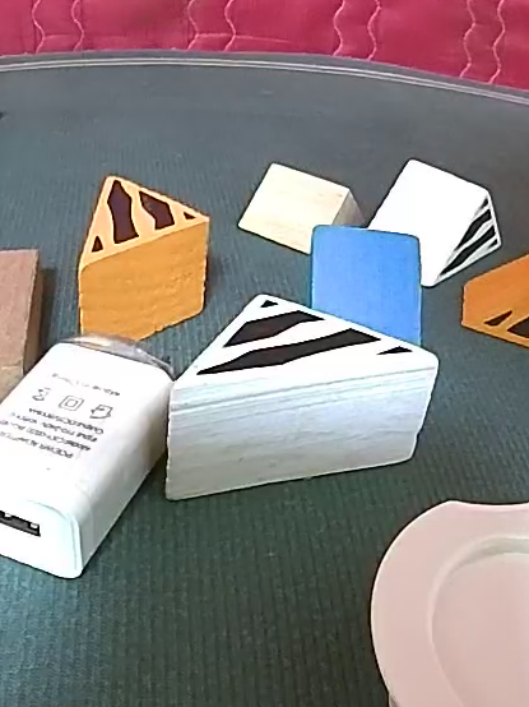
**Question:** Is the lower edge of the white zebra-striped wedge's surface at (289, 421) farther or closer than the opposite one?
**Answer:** Farther

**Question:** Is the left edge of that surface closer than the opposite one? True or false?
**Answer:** True

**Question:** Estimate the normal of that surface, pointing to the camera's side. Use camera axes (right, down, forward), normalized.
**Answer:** [0.36, 0.51, -0.78]

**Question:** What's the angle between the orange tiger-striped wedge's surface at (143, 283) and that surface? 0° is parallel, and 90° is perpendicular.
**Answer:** 27 degrees

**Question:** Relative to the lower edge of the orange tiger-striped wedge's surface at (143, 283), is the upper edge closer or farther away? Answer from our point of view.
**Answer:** Closer

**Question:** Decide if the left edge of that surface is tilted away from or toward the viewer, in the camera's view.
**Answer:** Toward

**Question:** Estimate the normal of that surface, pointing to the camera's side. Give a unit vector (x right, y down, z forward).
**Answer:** [0.73, 0.46, -0.51]

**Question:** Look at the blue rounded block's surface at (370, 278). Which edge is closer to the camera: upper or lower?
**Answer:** Lower

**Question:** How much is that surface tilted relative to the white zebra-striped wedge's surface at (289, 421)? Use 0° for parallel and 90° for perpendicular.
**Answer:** 49 degrees

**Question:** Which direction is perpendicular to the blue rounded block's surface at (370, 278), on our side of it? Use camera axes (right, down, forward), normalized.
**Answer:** [0.06, -0.24, -0.97]

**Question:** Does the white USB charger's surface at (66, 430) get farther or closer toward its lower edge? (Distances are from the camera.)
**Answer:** Closer

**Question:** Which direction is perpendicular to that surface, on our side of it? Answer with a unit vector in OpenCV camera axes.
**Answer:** [0.10, -0.78, -0.62]

